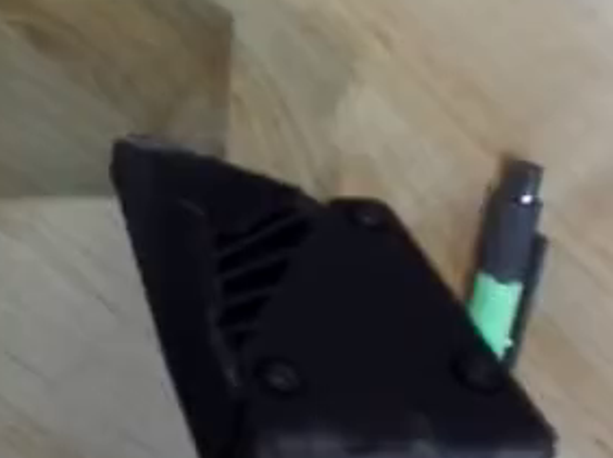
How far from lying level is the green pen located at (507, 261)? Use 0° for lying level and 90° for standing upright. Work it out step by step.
Ends: lower (494, 364); upper (520, 160)
Axis, upper to lower (right, down, forward): (-0.07, 0.92, 0.40)
Up: (0.38, 0.45, -0.81)
Result: 4°
